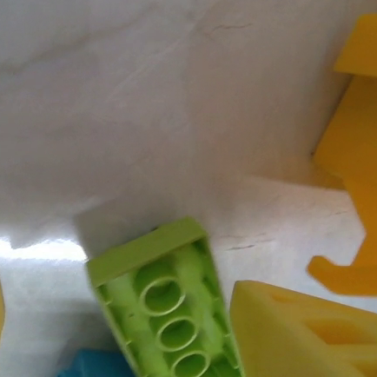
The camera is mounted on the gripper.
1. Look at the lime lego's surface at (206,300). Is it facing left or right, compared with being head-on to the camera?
Right.
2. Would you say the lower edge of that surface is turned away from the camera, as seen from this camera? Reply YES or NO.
YES
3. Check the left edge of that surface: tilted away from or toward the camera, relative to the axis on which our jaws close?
Toward the camera.
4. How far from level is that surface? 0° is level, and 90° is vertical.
1°.
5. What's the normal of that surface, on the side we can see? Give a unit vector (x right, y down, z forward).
[0.42, 0.39, -0.81]
